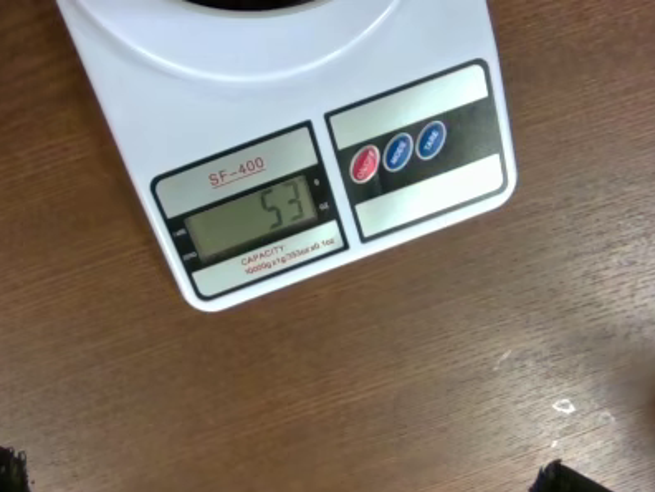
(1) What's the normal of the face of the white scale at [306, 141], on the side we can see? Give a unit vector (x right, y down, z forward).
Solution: x=0.21, y=0.26, z=-0.94
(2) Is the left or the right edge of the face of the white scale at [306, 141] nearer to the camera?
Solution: The left edge
